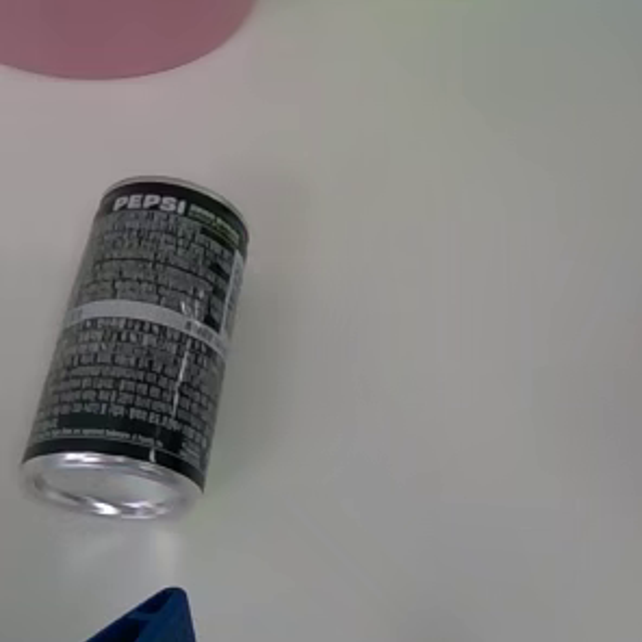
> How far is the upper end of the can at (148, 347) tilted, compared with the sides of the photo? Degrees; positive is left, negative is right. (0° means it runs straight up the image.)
-13
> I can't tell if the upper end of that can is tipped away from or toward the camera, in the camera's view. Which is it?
away
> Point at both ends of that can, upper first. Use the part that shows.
(187, 182) and (108, 515)
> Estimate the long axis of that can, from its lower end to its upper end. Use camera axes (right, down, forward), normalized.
x=0.11, y=-0.86, z=0.50
